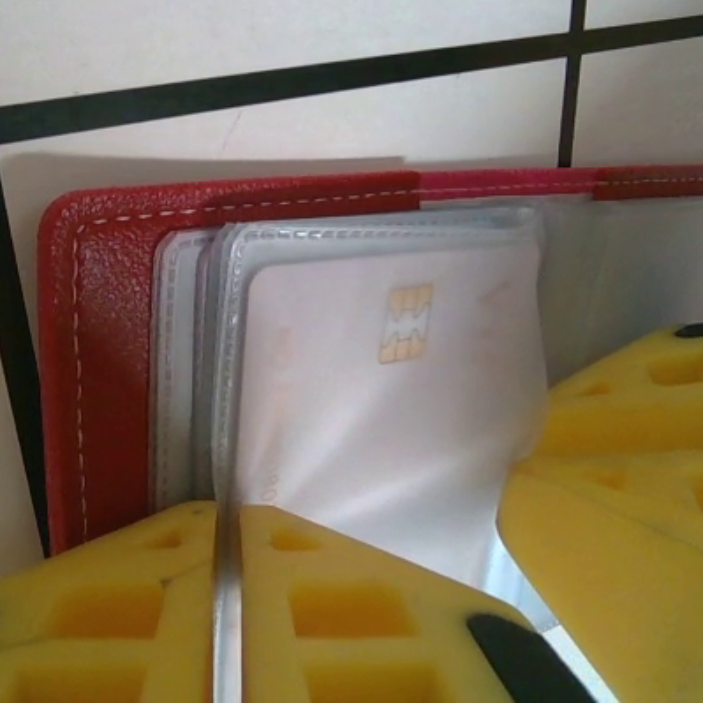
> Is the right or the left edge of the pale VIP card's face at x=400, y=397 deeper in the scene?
right
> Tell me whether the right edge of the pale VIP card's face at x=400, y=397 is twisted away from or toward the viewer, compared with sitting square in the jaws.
away
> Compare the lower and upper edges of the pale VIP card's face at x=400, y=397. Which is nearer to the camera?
upper
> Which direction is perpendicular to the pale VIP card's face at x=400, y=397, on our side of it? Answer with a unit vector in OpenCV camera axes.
[0.60, 0.33, -0.73]
